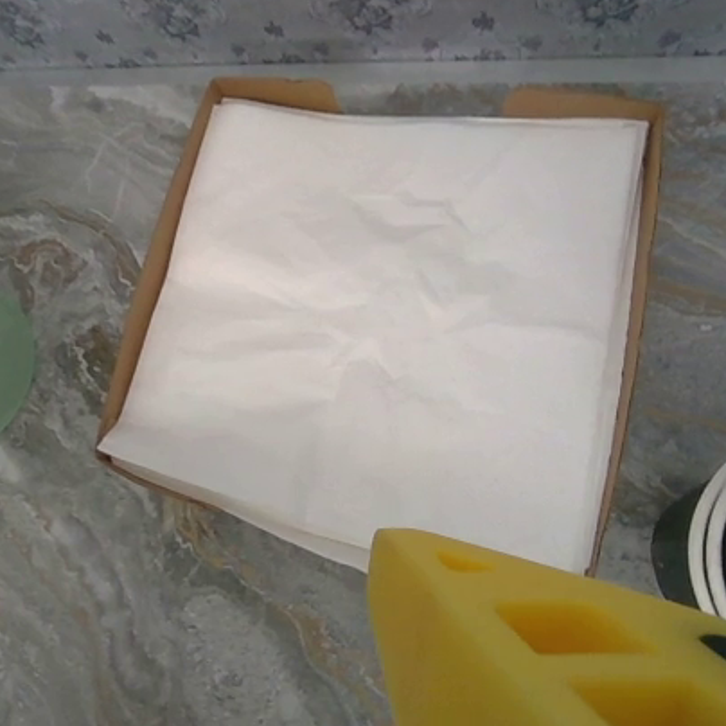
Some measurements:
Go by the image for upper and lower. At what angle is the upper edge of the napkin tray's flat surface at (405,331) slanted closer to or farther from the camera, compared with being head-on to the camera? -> farther from the camera by 17°
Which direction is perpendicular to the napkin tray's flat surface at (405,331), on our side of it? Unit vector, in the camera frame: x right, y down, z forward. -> [-0.09, -0.25, -0.96]
